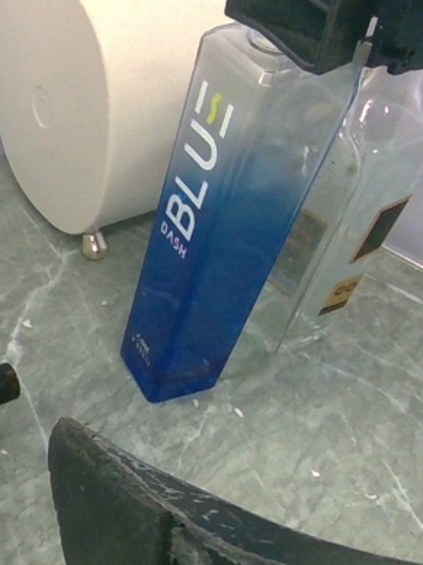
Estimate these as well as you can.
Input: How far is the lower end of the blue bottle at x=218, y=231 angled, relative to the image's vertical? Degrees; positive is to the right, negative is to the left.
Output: -21
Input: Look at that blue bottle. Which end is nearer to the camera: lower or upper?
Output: Upper.
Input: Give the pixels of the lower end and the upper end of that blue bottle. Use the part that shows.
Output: x=152, y=400 and x=296, y=29
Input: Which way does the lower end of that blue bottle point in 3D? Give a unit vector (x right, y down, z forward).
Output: x=-0.26, y=0.74, z=0.62
